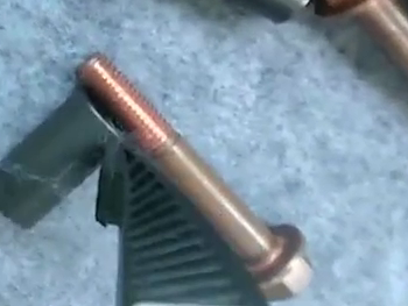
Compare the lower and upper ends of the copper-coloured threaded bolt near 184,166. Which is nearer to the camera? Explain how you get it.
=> Ends: lower 302,290; upper 84,62
Axis, upper to lower (right, down, forward): [0.65, 0.70, 0.29]
Result: The upper end
